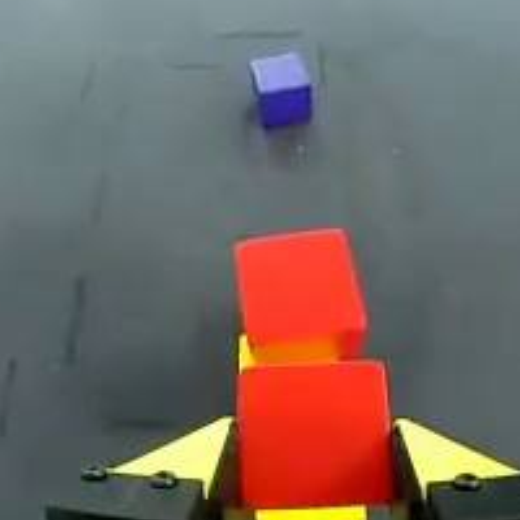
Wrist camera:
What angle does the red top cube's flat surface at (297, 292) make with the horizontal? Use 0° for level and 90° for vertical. 1°
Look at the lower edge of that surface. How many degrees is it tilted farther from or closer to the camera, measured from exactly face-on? 24° closer
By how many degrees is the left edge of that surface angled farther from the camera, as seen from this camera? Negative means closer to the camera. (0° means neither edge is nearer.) 2
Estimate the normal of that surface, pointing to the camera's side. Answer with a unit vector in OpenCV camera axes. [-0.08, -0.47, -0.88]
